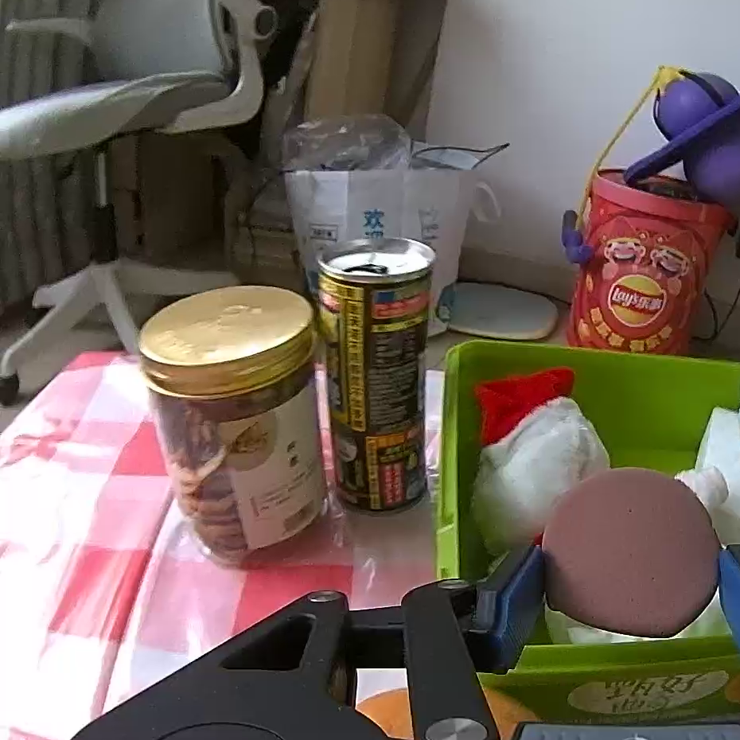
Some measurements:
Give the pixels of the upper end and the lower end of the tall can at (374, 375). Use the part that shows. (375, 239) and (383, 512)
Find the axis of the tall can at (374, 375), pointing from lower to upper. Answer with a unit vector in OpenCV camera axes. (-0.03, -0.88, -0.47)
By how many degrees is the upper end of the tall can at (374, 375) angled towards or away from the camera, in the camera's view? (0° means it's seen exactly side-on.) Towards by 30°.
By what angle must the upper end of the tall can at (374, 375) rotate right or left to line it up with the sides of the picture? Turn it right by 2°.
